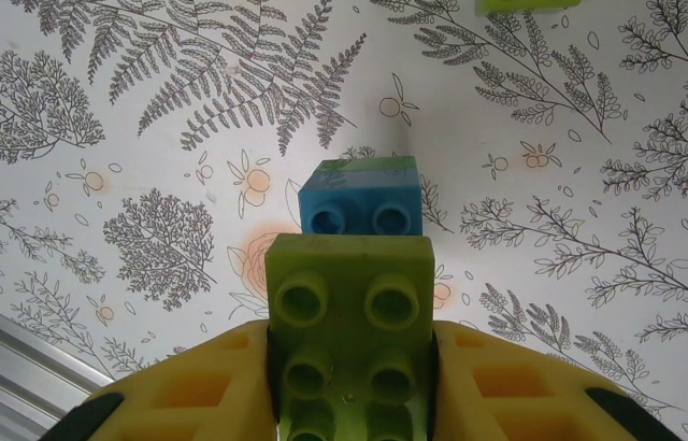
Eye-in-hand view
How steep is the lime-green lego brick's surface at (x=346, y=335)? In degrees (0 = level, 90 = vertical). 4°
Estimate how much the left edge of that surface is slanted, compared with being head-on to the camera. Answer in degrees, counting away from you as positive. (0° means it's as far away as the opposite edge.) 5
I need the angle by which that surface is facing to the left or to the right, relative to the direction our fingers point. left by 4°
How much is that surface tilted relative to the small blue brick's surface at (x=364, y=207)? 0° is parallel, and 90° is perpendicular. 3°
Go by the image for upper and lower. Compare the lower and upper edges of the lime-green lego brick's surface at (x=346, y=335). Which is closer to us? upper
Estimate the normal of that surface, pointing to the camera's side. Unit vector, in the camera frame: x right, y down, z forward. [-0.08, 0.29, -0.95]
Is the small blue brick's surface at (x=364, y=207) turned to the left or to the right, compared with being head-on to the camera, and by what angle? left by 5°
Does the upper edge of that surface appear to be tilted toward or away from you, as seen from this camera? toward
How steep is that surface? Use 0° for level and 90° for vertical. 3°
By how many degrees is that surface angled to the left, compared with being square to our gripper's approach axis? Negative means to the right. 7
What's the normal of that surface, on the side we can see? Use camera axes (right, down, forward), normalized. [-0.13, 0.30, -0.94]
